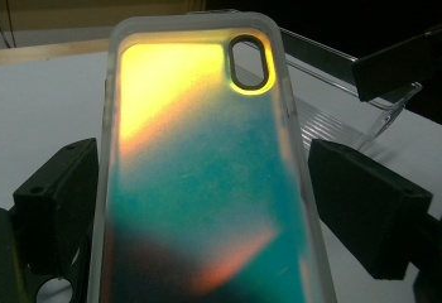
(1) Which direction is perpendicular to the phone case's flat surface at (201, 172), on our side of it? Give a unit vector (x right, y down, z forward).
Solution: [0.14, -0.34, -0.93]
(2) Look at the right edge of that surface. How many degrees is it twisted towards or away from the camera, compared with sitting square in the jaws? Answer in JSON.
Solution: {"direction": "towards", "degrees": 1}
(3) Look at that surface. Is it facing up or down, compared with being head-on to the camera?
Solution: Up
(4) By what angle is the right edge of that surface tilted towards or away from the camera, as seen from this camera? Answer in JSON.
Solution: {"direction": "away", "degrees": 5}
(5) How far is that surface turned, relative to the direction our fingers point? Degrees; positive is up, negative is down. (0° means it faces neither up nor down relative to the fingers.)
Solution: 38
